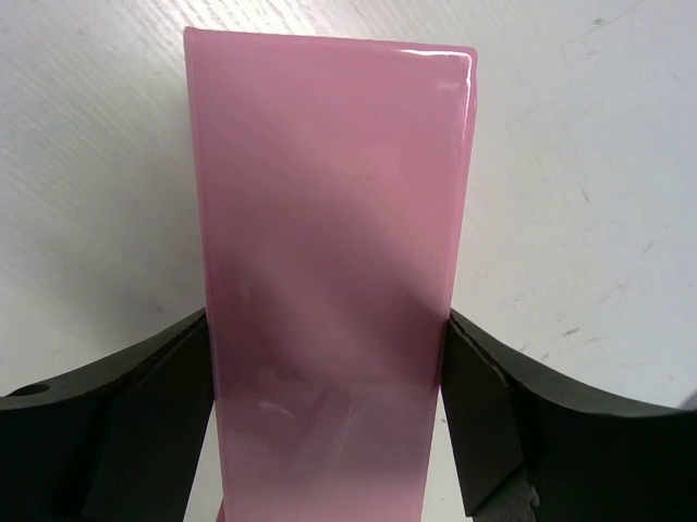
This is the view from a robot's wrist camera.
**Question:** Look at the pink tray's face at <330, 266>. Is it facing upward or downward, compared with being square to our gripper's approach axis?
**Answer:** up

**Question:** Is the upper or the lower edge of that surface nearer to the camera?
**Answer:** upper

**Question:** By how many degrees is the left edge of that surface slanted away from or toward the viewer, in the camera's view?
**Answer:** 0°

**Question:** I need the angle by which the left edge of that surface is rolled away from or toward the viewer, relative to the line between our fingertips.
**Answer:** 3° toward

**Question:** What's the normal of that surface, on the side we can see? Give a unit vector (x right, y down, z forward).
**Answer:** x=0.05, y=0.31, z=-0.95

